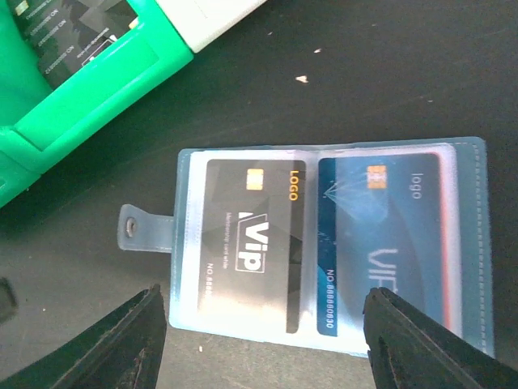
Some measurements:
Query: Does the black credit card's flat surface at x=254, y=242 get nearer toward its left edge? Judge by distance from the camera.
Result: nope
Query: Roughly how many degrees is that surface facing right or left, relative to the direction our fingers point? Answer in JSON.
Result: {"direction": "left", "degrees": 17}
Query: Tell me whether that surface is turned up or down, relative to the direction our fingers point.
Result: up
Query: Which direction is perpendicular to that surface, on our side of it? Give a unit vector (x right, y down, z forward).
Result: (-0.26, -0.09, -0.96)
